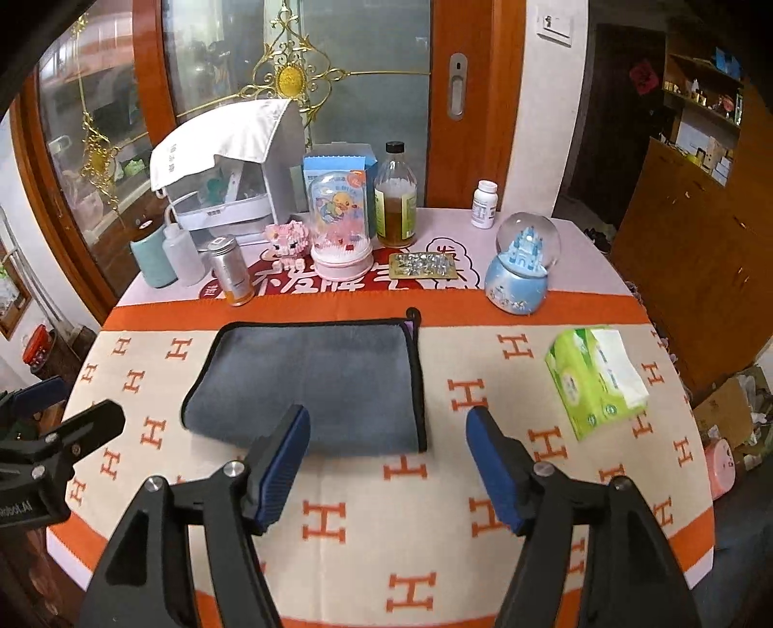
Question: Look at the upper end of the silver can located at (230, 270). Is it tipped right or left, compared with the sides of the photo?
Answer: Left

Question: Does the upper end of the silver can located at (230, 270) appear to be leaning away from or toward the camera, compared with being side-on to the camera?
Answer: Toward the camera

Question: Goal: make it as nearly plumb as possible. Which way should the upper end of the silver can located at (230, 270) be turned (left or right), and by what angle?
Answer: Turn it 3 deg left

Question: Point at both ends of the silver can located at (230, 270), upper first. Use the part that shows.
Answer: (219, 237) and (243, 304)

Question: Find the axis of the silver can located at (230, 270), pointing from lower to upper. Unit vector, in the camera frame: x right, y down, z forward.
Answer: [-0.05, -0.77, -0.64]

